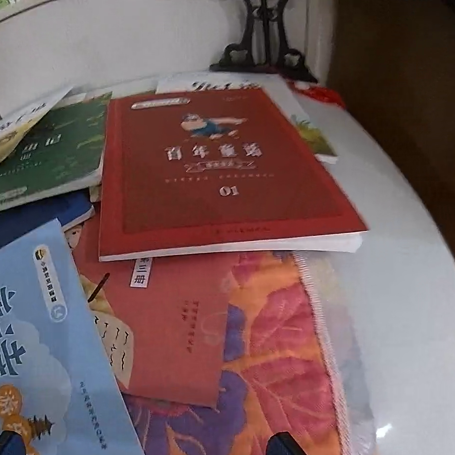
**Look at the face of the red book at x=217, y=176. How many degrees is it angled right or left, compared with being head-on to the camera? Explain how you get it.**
Normal (right, down, forward): x=0.06, y=-0.66, z=-0.75
Result: 2 deg right

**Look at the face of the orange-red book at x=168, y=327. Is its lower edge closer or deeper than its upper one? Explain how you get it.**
Normal (right, down, forward): x=0.10, y=-0.63, z=-0.77
Result: closer

